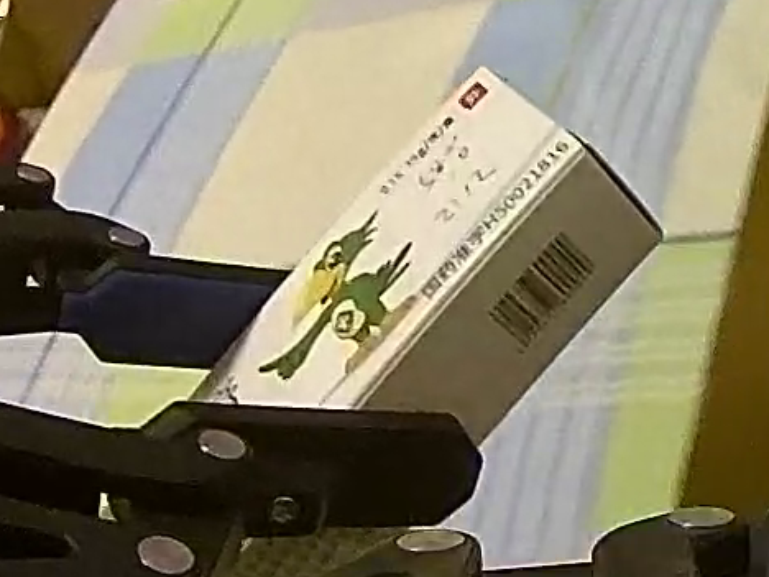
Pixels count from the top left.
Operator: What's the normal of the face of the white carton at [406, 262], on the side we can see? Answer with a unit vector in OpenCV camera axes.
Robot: [-0.62, -0.51, -0.60]
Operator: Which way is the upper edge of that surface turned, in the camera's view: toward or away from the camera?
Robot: away
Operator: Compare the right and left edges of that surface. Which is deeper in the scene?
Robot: left
